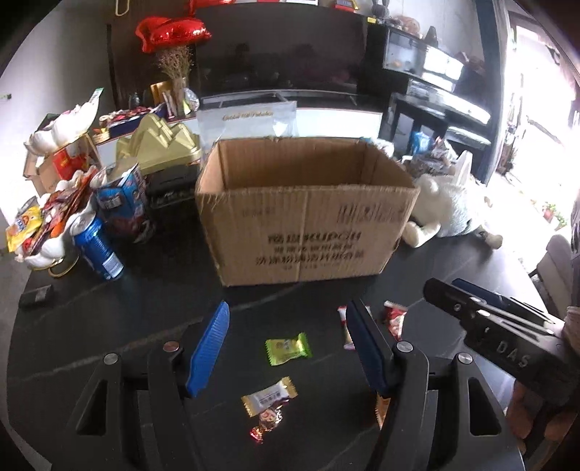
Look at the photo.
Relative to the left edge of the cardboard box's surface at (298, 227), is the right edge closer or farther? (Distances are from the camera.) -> farther
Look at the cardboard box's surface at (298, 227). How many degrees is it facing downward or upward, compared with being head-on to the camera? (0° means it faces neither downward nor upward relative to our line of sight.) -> 44 degrees downward
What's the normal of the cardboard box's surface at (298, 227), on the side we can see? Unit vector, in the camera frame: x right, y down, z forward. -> (0.12, 0.71, -0.70)
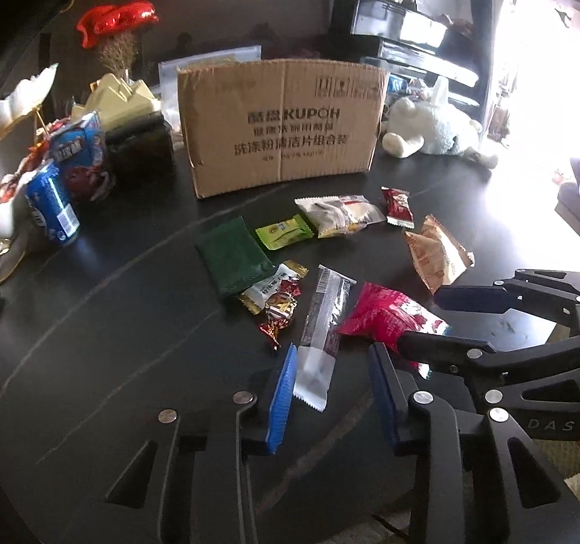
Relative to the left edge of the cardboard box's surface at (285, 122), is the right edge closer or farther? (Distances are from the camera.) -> farther
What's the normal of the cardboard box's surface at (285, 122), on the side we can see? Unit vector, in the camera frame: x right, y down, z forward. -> (0.33, 0.74, -0.59)
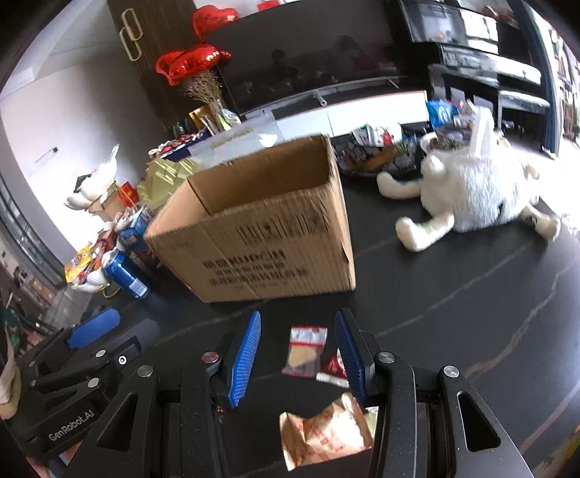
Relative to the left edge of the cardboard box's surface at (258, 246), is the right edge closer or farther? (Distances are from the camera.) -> closer
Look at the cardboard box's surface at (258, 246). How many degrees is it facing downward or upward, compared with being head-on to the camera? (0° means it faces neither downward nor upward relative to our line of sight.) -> 48 degrees downward
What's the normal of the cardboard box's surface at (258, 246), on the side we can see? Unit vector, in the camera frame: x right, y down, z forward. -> (-0.08, 0.71, -0.70)
